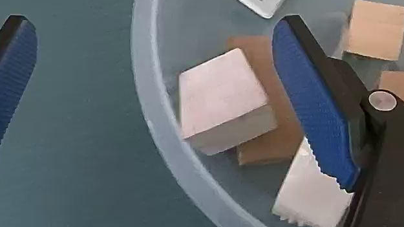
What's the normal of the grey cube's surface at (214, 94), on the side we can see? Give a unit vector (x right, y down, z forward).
[-0.35, -0.61, -0.71]
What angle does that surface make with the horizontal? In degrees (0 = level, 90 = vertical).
37 degrees
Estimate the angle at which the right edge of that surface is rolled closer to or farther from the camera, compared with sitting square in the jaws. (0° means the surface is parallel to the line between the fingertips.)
24 degrees closer
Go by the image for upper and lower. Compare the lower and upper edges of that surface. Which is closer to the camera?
Lower
